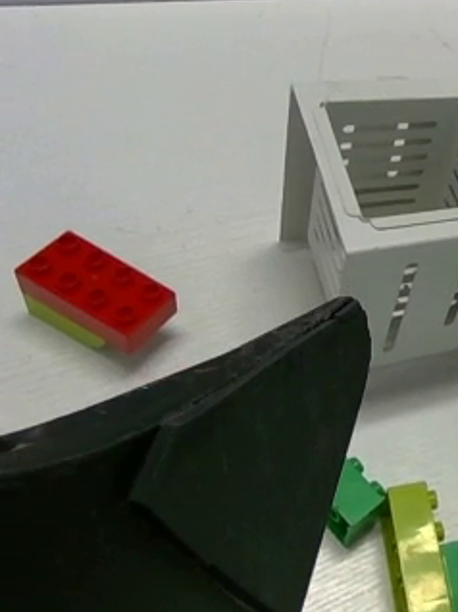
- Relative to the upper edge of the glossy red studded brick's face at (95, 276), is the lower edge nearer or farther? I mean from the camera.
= Nearer
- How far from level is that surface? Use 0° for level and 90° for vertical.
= 4°
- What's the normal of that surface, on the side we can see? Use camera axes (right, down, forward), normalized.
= [-0.04, -0.49, -0.87]
